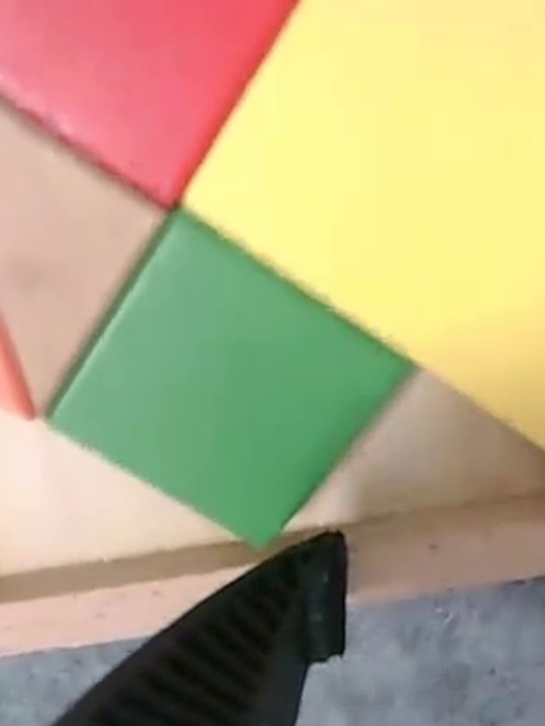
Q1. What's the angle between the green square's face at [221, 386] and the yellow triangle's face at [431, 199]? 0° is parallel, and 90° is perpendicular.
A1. 2 degrees.

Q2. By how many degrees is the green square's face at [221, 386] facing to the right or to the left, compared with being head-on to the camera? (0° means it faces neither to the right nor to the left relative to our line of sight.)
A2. Left by 10 degrees.

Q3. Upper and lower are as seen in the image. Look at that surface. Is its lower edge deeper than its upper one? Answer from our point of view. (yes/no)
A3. Yes.

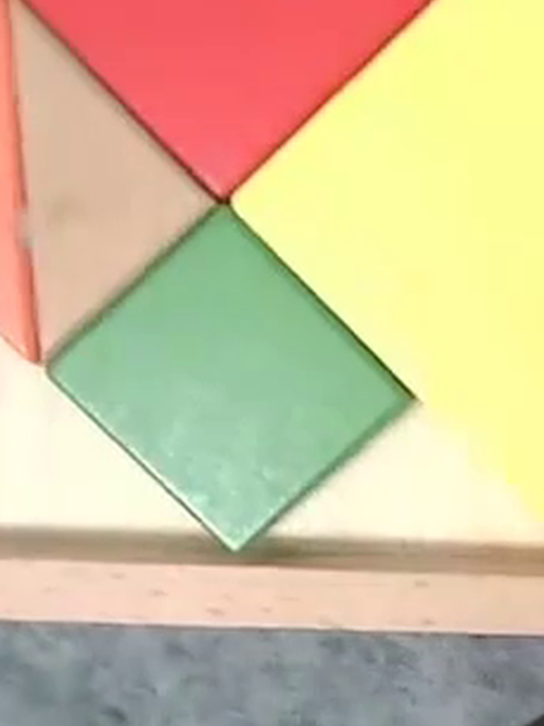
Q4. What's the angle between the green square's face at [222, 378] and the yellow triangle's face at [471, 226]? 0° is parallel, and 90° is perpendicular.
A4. 2 degrees.

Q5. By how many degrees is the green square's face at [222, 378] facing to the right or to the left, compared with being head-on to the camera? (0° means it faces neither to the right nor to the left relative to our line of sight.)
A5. Left by 24 degrees.

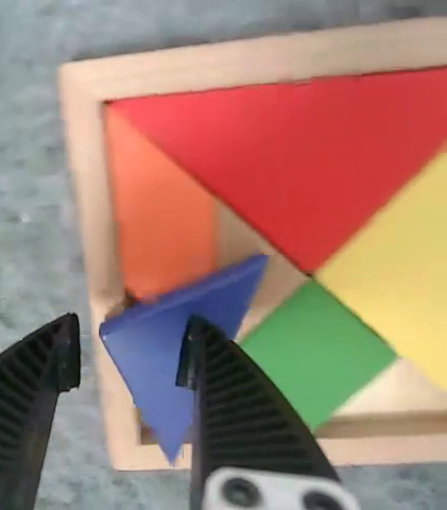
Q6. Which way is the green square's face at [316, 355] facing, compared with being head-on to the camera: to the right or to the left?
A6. Right.

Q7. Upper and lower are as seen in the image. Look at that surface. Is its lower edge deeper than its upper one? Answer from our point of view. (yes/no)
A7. Yes.

